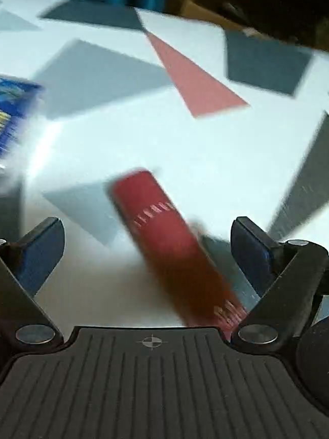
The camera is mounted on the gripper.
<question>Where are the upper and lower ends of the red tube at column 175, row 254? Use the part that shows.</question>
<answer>column 124, row 173 and column 227, row 333</answer>
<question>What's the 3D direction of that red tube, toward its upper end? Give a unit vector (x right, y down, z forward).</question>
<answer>(-0.49, -0.76, 0.43)</answer>
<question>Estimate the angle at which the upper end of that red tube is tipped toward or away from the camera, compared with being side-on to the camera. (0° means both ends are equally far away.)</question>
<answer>22° away from the camera.</answer>
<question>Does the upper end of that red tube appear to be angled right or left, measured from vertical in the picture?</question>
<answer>Left.</answer>
